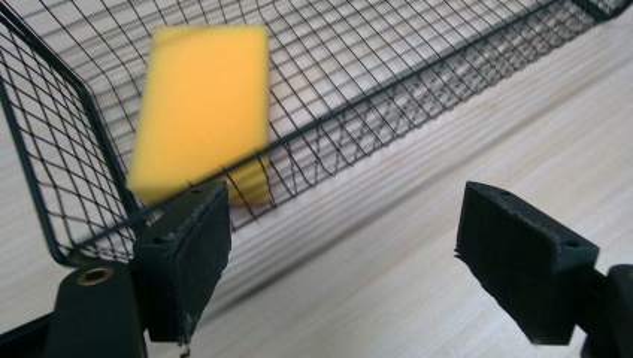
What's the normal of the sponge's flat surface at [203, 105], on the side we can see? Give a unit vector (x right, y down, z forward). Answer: x=0.01, y=-0.37, z=-0.93
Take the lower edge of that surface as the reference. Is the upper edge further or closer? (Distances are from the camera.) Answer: further
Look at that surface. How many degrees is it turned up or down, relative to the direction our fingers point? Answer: up by 39°
